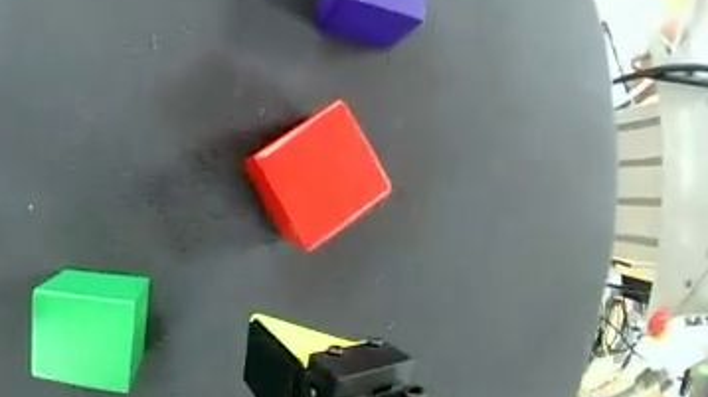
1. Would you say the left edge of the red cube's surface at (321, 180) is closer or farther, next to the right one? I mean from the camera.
Closer
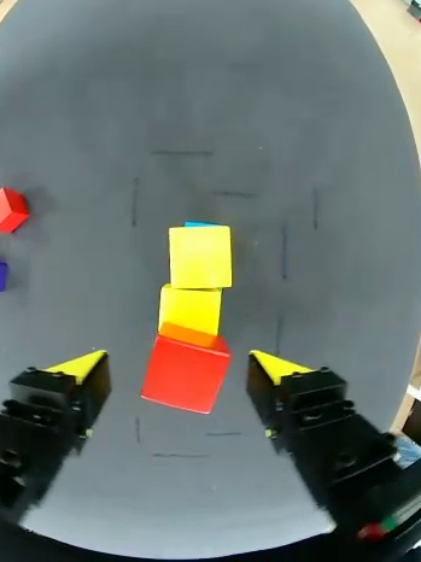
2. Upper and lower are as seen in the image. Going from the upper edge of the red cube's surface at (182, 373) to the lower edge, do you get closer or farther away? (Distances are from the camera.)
Farther away
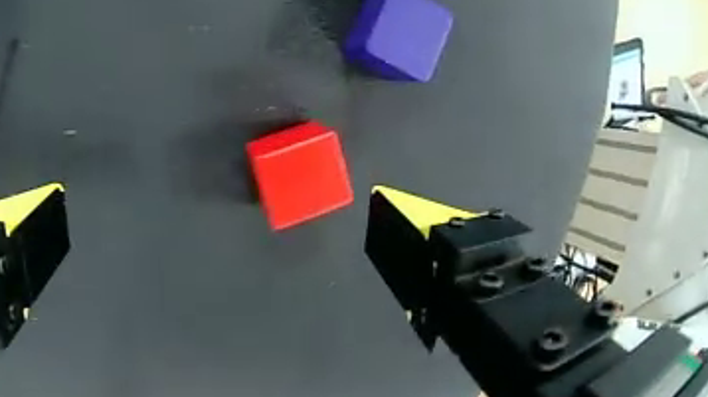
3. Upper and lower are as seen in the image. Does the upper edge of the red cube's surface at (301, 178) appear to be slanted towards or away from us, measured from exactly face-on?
Towards us
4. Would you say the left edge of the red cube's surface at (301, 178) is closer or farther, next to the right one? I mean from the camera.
Closer
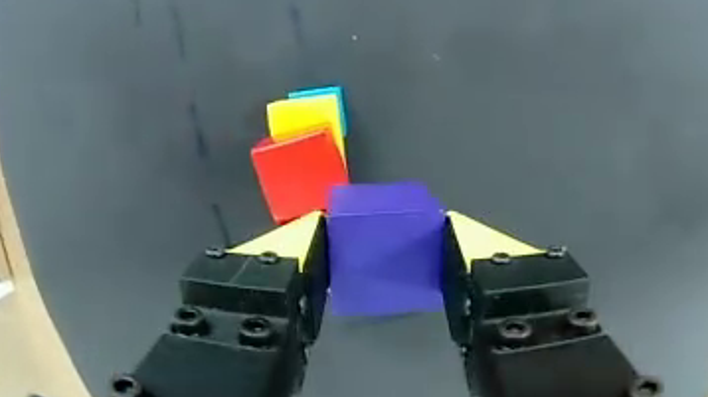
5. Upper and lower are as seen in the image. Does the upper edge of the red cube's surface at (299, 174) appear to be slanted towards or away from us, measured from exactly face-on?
Towards us
